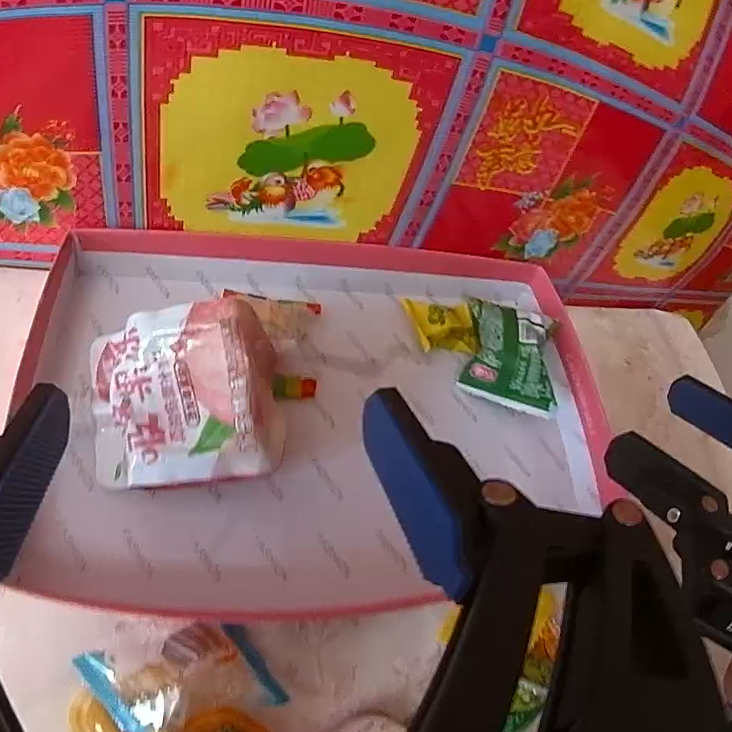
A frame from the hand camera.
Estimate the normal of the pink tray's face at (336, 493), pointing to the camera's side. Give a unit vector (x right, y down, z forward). (0.33, -0.48, -0.81)
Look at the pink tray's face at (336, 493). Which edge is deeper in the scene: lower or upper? upper
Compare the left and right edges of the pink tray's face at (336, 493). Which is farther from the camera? right
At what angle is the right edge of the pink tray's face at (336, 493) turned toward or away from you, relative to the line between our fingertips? away by 4 deg
